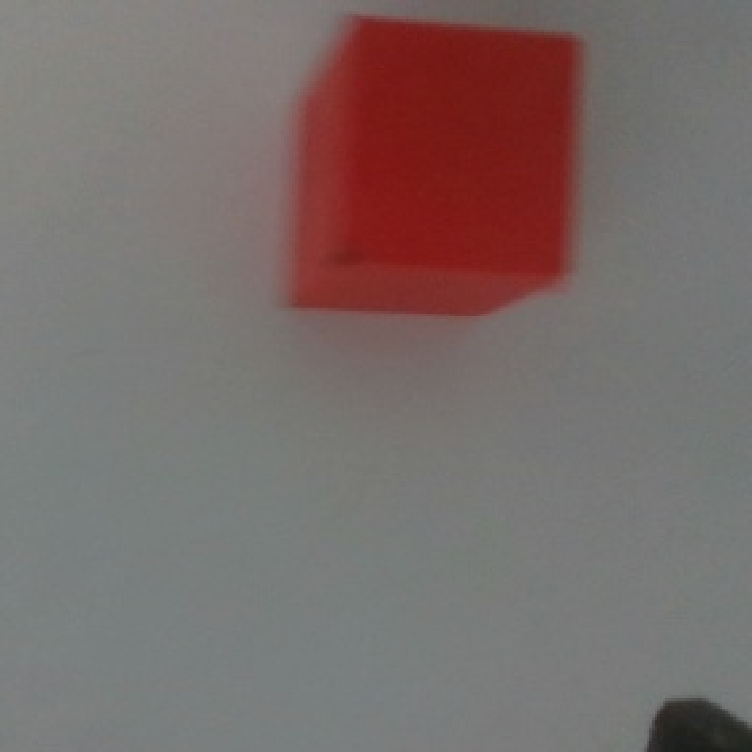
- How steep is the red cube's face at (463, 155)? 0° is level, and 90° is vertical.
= 7 deg
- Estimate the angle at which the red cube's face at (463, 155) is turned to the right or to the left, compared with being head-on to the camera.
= 16 deg right
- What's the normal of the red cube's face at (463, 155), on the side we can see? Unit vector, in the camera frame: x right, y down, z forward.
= x=0.20, y=-0.01, z=-0.98
